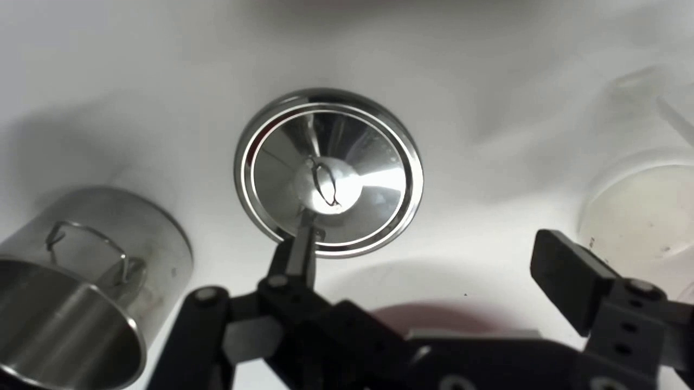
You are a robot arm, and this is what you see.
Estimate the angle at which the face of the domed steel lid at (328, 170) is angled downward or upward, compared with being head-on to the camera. Down by 29°.
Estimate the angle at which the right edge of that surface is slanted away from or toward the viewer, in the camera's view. Toward by 4°.
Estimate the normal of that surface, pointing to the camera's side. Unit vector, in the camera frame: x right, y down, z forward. [-0.02, 0.53, -0.85]
